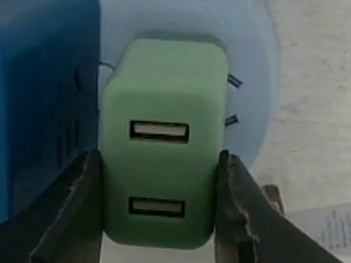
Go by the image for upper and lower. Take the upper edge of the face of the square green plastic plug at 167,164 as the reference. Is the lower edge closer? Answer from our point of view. no
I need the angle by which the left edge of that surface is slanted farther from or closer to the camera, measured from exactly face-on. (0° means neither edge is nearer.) farther by 6°
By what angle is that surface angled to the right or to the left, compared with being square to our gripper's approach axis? left by 5°
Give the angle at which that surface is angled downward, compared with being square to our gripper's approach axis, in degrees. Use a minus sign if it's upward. -33
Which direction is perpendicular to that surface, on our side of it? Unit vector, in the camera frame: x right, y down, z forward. [-0.09, 0.35, -0.93]
